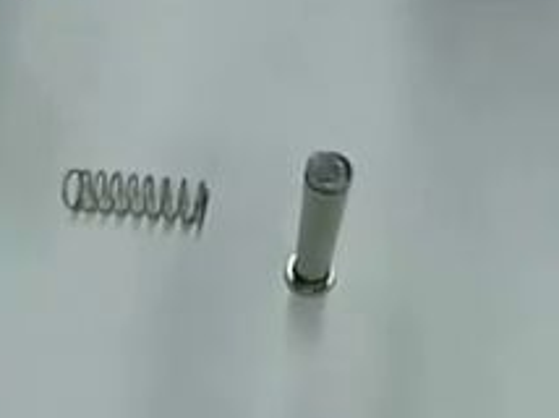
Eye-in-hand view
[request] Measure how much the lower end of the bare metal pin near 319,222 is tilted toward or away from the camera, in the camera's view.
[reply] 59 degrees away
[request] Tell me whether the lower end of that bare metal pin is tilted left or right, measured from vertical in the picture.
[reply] left
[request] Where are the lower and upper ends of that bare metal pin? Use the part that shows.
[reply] 308,293 and 331,151
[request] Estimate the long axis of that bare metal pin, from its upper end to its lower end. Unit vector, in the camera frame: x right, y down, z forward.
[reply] x=-0.02, y=0.56, z=0.83
